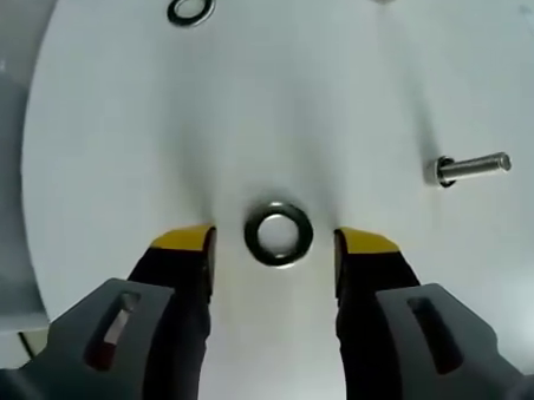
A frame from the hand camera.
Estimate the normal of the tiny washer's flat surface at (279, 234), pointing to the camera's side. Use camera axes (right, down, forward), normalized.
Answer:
(-0.02, 0.04, -1.00)
